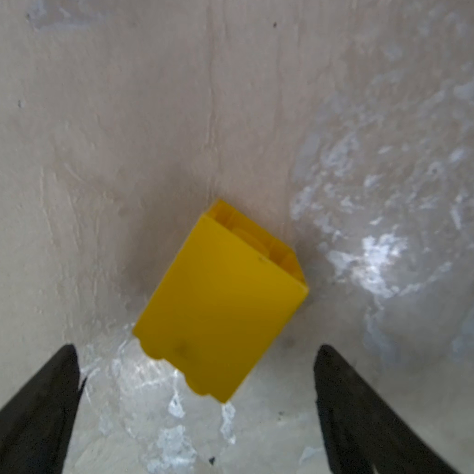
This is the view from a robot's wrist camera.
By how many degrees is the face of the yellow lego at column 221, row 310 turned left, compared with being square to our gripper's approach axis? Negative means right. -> 12
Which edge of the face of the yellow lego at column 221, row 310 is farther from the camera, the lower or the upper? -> lower
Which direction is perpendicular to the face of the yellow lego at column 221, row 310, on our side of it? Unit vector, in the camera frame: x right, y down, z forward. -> [-0.06, 0.24, -0.97]
